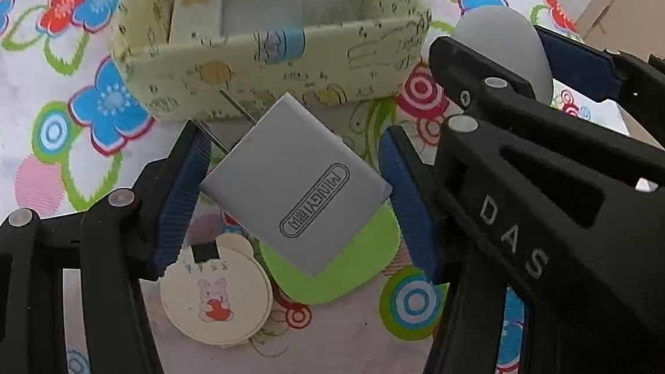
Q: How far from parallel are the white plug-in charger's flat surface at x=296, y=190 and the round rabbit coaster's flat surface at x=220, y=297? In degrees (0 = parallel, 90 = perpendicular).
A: 24°
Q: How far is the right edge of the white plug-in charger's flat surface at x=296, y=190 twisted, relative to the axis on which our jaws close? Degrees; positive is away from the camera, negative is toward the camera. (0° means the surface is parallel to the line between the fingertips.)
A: 5
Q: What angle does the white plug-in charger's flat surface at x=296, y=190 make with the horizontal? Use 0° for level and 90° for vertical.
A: 23°
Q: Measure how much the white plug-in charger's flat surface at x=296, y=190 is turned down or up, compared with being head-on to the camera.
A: down by 10°
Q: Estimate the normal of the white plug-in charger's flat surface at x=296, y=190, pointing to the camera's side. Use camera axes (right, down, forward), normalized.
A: (0.21, 0.16, -0.97)
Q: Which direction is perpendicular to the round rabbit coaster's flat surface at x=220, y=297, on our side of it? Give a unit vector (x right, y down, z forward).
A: (0.11, -0.25, -0.96)
